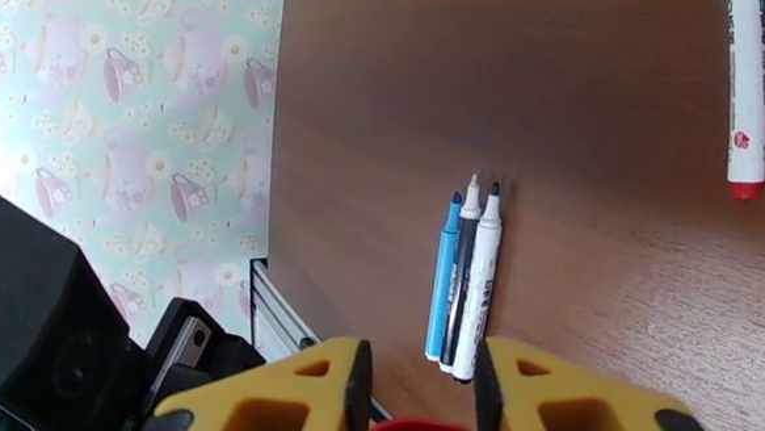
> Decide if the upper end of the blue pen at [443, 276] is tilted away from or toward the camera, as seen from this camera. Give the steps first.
Ends: upper [455, 192]; lower [431, 359]
Axis, lower to upper (right, down, forward): [0.12, -0.97, -0.22]
Result: toward
